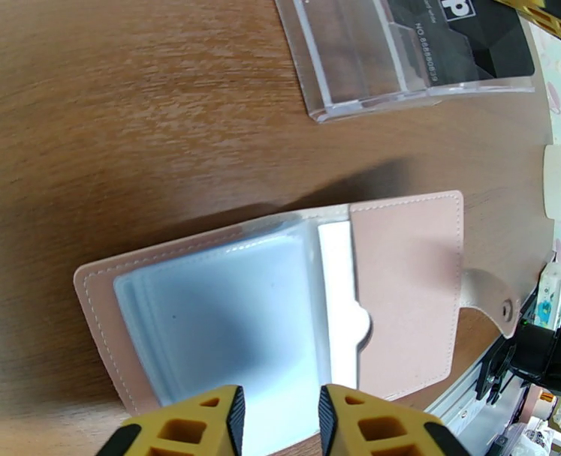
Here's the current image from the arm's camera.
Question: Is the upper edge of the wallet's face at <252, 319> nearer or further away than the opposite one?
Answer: nearer

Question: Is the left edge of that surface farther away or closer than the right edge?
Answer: closer

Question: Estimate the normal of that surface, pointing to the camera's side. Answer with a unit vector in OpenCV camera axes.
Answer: [0.44, 0.10, -0.89]

